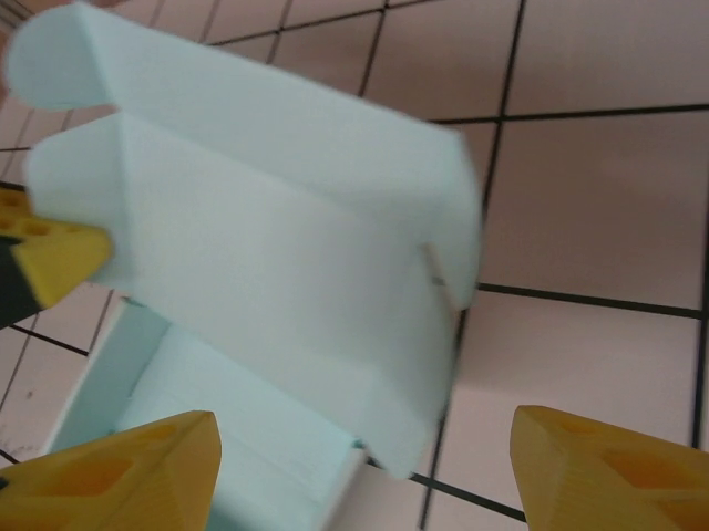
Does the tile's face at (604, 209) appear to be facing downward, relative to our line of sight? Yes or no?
no
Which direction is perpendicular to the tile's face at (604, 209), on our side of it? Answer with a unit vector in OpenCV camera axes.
[-0.45, -0.30, -0.84]
